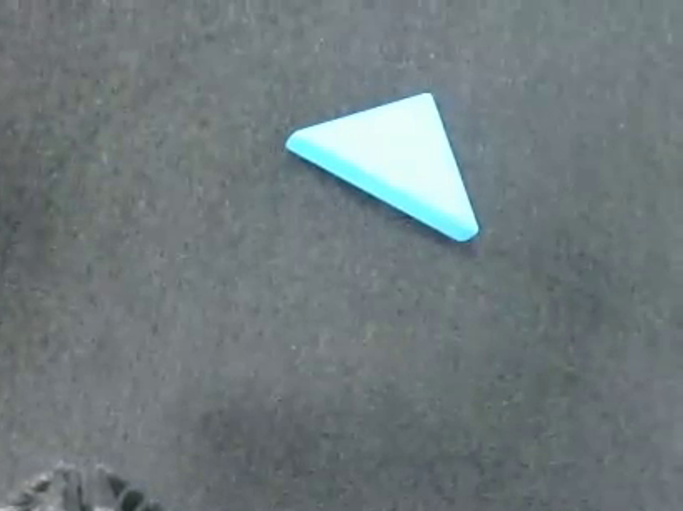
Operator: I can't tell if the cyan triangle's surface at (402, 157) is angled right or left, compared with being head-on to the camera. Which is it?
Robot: right
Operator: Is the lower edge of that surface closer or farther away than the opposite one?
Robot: closer
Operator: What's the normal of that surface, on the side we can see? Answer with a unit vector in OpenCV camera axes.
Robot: x=0.28, y=-0.13, z=-0.95
